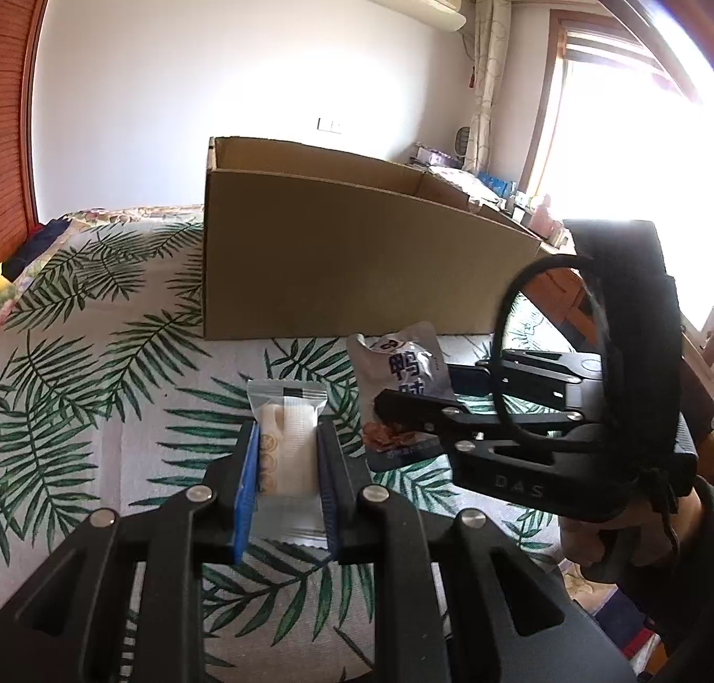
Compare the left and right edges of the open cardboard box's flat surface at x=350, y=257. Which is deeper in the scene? right
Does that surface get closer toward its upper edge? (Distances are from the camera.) yes
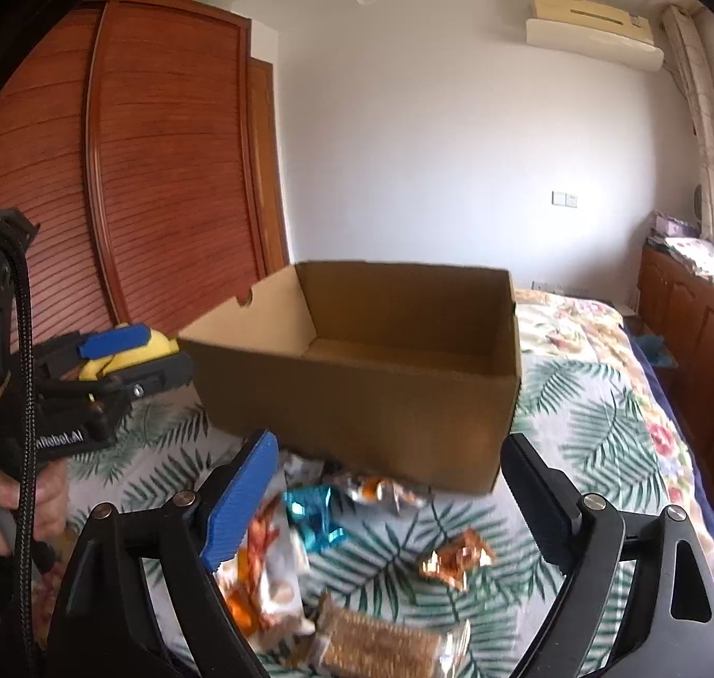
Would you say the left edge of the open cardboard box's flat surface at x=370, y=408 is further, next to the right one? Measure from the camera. yes
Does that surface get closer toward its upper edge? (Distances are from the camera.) yes
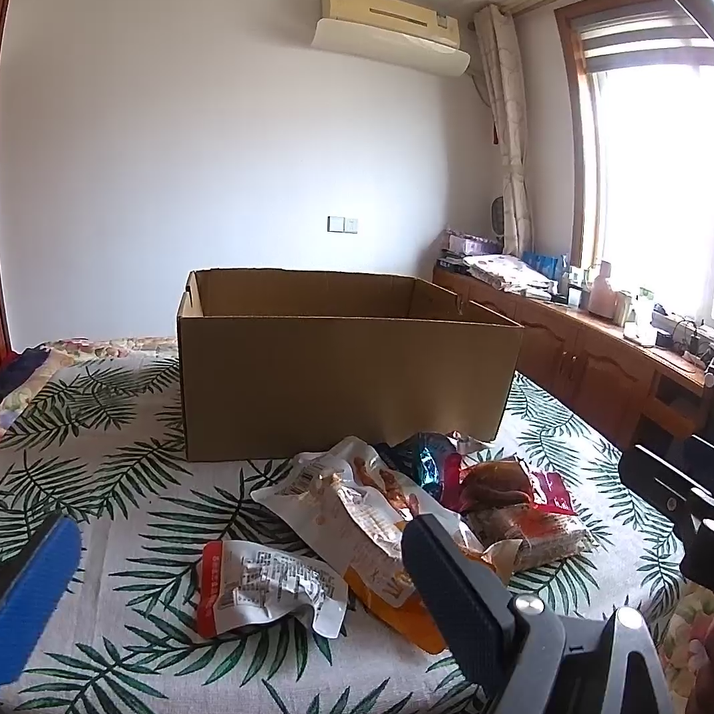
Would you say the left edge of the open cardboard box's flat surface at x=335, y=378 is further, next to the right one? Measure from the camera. no
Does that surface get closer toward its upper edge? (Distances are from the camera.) yes
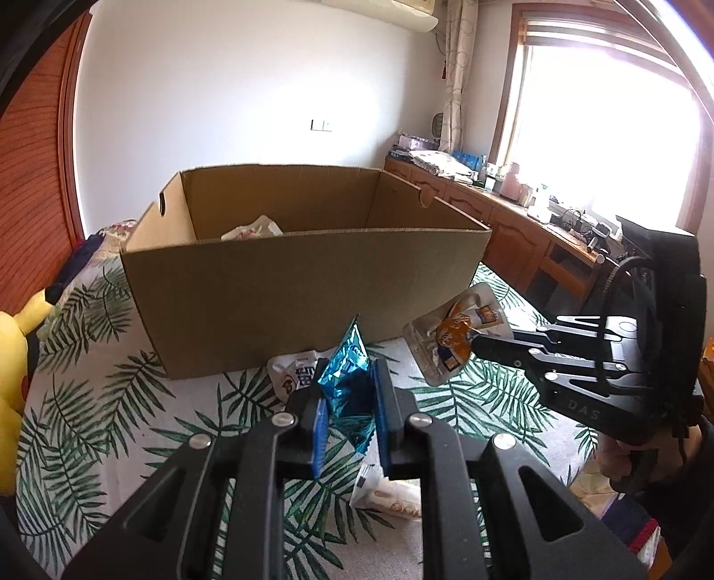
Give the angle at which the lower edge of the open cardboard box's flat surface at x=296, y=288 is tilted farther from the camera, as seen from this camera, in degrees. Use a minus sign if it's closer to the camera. 39
